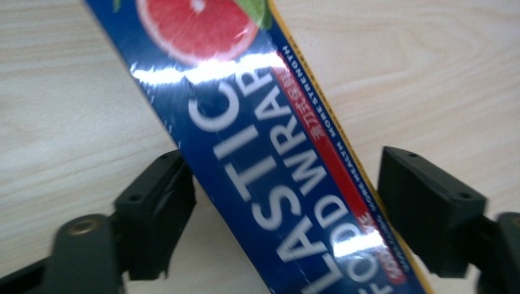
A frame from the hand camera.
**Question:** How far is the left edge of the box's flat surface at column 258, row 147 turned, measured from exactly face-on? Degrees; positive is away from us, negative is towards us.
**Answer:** -2

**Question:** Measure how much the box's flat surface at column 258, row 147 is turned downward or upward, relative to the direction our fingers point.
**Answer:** 11° up

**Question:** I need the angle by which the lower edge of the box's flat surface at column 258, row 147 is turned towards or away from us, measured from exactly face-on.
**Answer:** 7° away

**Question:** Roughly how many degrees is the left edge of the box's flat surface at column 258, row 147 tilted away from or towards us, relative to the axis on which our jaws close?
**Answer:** 2° towards

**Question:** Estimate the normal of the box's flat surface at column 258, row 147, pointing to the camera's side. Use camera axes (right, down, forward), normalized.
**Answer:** x=0.04, y=0.11, z=-0.99

